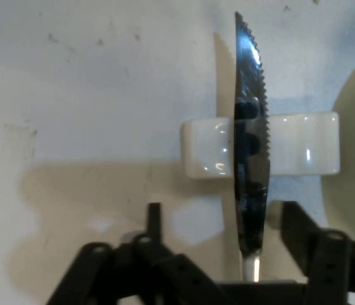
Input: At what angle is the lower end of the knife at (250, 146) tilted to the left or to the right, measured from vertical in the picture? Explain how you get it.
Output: Ends: lower (253, 280); upper (248, 10)
Result: Right by 1°
